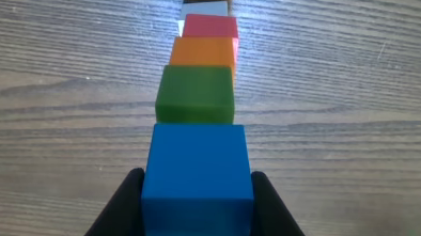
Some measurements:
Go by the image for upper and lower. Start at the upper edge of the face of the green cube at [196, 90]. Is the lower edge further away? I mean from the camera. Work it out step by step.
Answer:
Normal (right, down, forward): x=-0.04, y=-0.70, z=-0.71
Result: no
